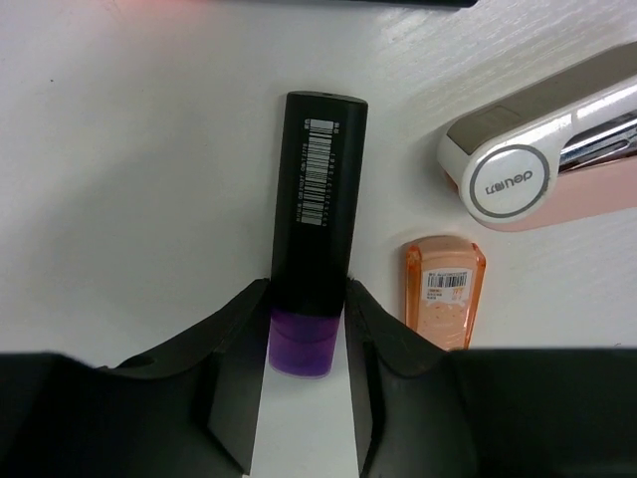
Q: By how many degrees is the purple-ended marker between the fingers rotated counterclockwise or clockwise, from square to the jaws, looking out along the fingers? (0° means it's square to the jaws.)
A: 7 degrees clockwise
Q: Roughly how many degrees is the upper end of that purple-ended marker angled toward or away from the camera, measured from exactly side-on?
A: 27 degrees toward
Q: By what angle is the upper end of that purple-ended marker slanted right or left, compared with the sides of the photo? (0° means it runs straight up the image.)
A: 6 degrees right
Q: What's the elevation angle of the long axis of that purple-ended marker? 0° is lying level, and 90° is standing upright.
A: 4 degrees
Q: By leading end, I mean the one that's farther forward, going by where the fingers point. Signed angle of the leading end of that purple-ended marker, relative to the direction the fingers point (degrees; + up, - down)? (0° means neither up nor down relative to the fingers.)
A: 64
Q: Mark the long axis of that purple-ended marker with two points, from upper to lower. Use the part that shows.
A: x=327, y=93 and x=299, y=375
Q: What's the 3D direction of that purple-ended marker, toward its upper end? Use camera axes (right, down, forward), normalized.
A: [0.10, -0.91, -0.40]
